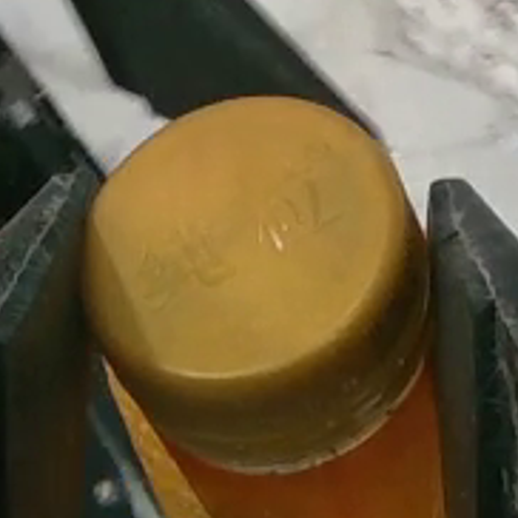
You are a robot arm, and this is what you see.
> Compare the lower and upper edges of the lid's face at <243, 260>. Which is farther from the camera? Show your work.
Normal (right, down, forward): (-0.21, -0.48, -0.85)
Result: Upper.
